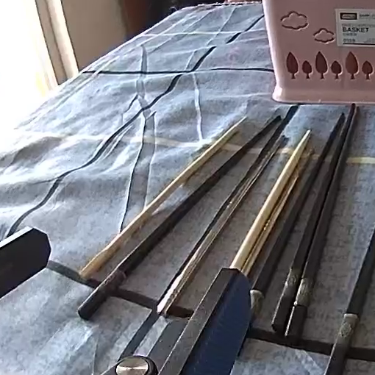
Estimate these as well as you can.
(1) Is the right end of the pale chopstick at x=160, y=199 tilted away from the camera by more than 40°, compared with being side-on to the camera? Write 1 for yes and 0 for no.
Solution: 0
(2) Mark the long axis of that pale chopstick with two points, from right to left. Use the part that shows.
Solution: x=241, y=121 and x=83, y=279
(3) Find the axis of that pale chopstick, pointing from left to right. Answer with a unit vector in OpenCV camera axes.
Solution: [0.61, -0.59, 0.53]
